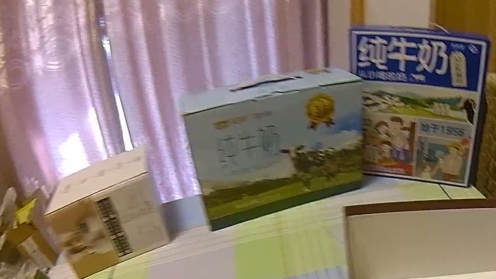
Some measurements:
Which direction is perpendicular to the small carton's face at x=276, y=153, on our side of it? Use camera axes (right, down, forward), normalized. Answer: x=0.19, y=0.32, z=-0.93
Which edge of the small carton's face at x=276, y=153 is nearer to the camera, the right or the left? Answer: the left edge
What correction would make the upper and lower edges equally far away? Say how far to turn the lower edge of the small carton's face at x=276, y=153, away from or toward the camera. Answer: turn it toward the camera by 22°
